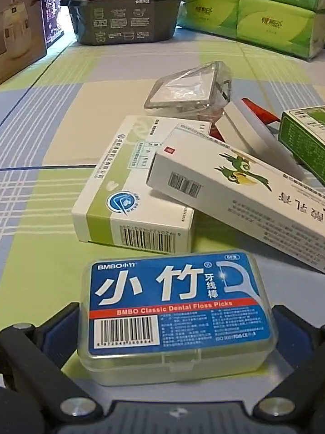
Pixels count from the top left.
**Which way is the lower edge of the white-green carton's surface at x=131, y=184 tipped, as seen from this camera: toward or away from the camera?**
toward the camera

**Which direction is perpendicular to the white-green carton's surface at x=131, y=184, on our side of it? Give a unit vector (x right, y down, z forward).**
(-0.02, -0.70, -0.72)

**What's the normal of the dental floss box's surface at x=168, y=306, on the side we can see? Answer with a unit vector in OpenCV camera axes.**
(-0.01, -0.71, -0.70)

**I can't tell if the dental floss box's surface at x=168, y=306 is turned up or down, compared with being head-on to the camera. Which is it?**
up

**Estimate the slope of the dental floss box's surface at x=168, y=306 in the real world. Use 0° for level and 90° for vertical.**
1 degree

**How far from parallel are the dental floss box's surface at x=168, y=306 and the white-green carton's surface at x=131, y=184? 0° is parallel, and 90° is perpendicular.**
1 degree

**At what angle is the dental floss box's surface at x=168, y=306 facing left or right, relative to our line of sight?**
0 degrees

